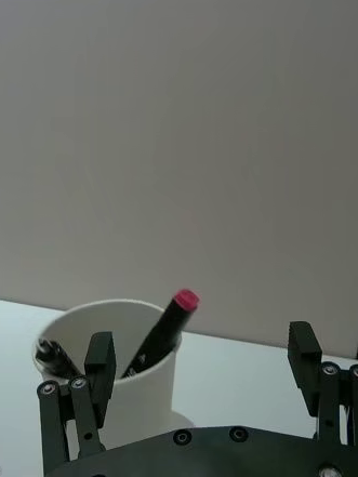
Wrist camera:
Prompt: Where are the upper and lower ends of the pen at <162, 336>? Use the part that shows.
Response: <194, 293> and <128, 381>

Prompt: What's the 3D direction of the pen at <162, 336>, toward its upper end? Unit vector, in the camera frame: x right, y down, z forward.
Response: x=0.51, y=-0.75, z=-0.42

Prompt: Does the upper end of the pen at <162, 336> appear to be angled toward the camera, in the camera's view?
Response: Yes.

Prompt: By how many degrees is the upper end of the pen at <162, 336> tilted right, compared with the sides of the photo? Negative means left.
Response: 37

